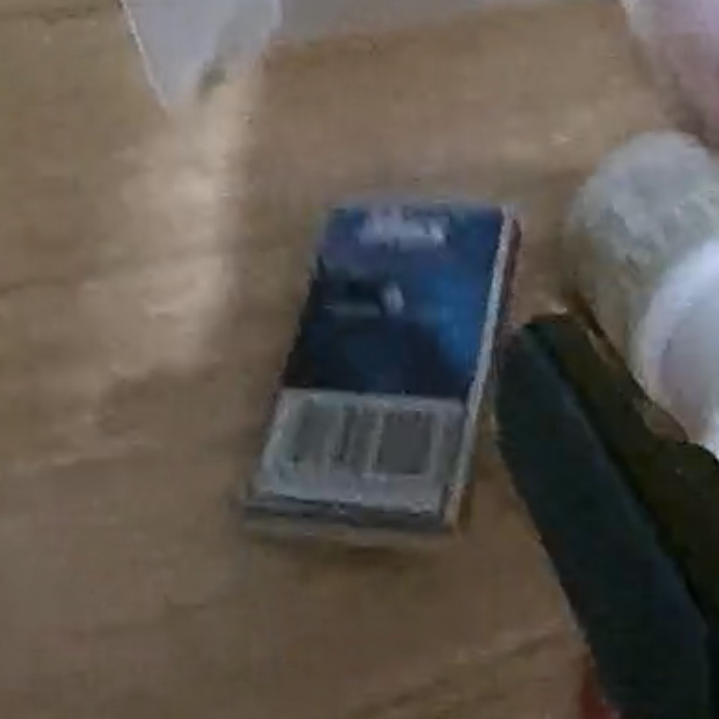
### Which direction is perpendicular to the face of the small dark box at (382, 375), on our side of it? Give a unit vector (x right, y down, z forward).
(-0.18, -0.49, -0.85)

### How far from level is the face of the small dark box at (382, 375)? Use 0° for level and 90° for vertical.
30 degrees

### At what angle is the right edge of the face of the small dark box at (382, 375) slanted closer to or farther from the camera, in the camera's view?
11 degrees closer

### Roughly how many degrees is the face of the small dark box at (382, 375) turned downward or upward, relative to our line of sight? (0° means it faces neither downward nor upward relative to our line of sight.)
29 degrees up

